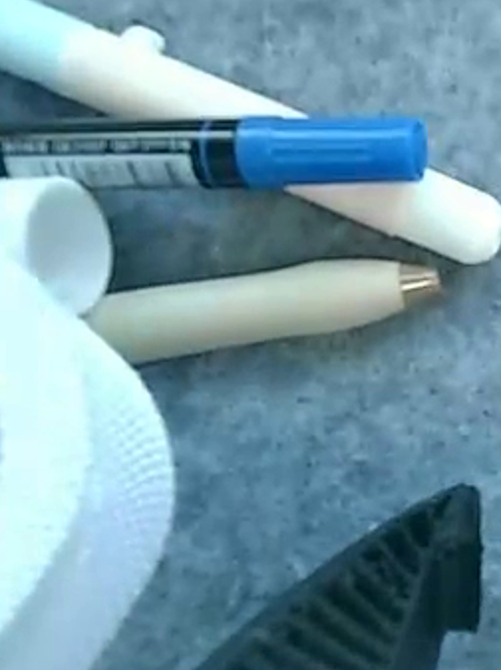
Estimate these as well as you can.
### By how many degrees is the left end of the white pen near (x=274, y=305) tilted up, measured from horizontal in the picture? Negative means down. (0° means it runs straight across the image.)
-9

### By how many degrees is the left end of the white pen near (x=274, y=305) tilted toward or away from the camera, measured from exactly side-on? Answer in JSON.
{"direction": "away", "degrees": 16}

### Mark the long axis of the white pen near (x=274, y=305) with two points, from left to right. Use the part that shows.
(x=90, y=335) and (x=439, y=278)

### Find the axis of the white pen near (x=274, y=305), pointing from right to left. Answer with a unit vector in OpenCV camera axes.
x=-0.94, y=0.16, z=0.30

